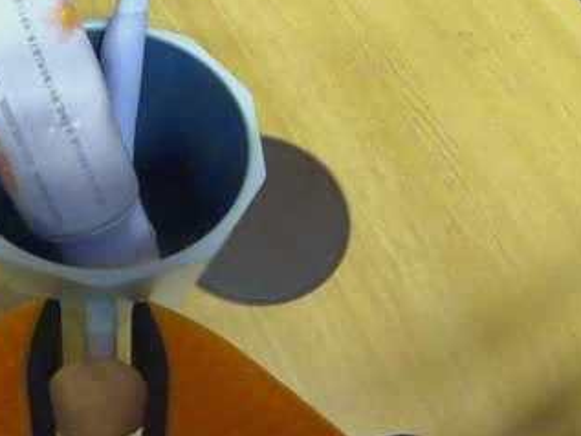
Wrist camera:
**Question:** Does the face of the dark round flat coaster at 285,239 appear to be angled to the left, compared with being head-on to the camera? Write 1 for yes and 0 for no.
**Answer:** 0

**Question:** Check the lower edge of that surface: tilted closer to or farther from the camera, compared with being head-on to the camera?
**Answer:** Closer

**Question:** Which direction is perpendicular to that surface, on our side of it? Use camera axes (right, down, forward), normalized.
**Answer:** x=0.34, y=-0.27, z=-0.90

